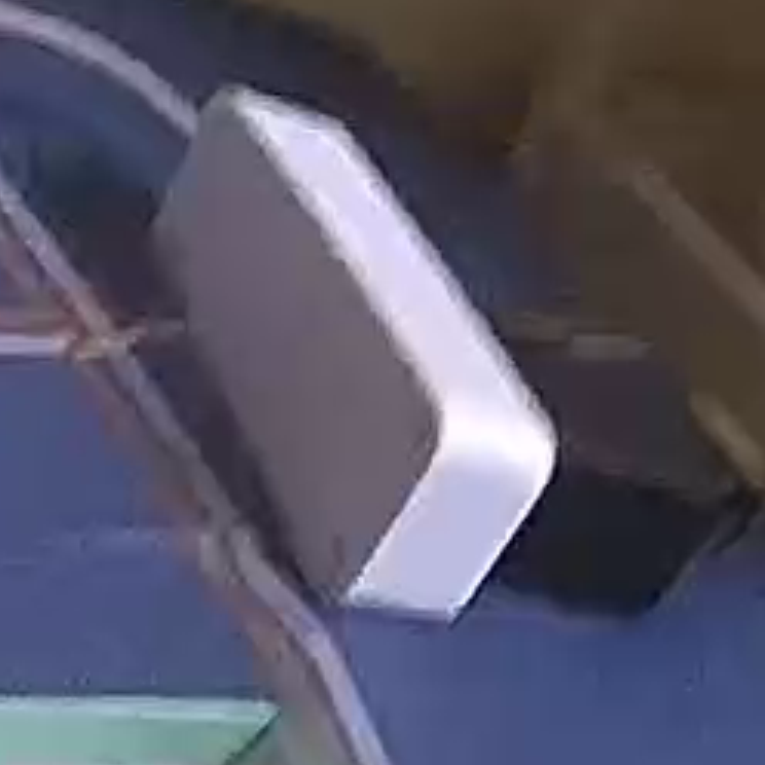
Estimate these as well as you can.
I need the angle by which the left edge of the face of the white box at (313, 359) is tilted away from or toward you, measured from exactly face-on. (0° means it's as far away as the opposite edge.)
55° away.
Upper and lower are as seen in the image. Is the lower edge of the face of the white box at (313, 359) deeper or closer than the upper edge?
Closer.
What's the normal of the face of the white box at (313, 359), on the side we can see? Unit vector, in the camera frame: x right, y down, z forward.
(-0.78, -0.18, -0.60)
